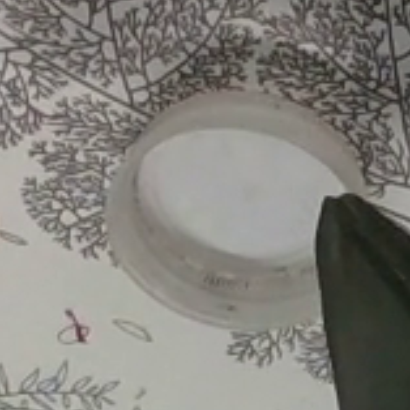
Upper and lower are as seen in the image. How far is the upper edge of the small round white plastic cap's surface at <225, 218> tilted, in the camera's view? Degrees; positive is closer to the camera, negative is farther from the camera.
39

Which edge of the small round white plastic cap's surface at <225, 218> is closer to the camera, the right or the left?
Right

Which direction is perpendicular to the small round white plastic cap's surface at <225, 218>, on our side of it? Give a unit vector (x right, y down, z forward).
x=-0.16, y=0.61, z=-0.77

